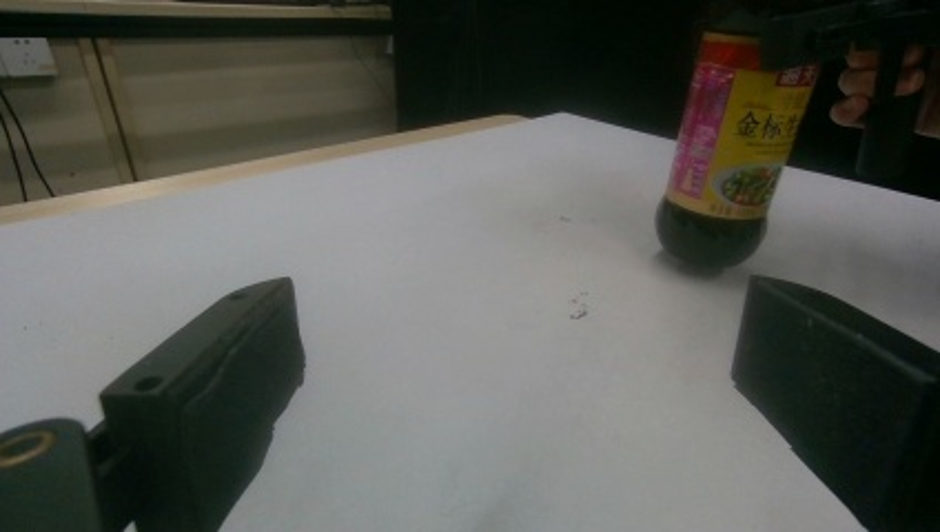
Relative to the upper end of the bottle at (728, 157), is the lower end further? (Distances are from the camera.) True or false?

True

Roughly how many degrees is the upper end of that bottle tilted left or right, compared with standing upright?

5° left

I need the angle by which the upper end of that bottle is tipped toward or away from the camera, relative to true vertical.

0°

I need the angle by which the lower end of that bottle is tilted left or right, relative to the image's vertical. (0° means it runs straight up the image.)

14° left

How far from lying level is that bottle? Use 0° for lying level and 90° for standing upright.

85°

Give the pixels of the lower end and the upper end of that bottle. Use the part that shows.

(700, 267) and (759, 32)

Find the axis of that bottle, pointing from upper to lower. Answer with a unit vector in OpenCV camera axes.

[0.00, 0.88, 0.47]

